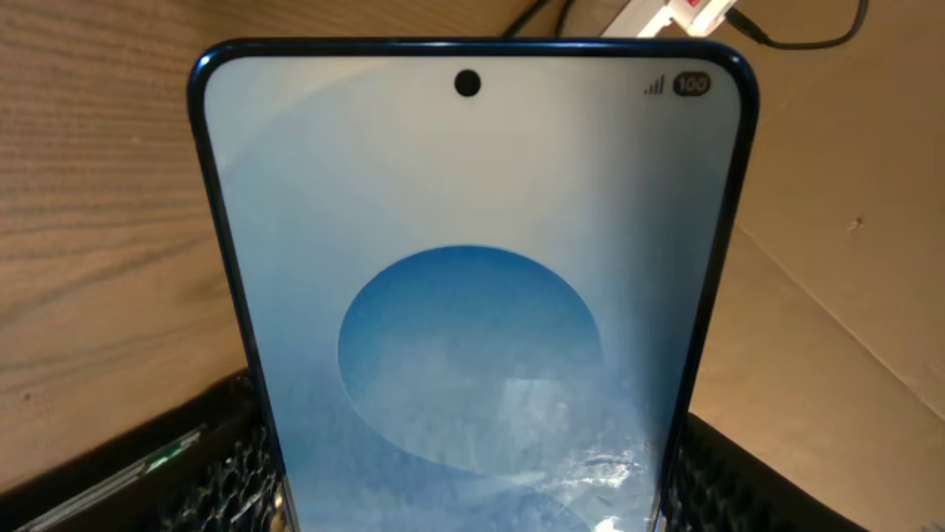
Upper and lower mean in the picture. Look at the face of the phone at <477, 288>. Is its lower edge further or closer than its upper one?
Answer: Further
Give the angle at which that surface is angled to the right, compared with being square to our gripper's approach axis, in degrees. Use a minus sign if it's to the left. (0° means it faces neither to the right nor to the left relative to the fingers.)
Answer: -1
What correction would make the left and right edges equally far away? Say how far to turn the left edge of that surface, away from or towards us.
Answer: Turn it 1° towards us
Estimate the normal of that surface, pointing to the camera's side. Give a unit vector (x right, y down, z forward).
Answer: x=-0.02, y=0.38, z=-0.92
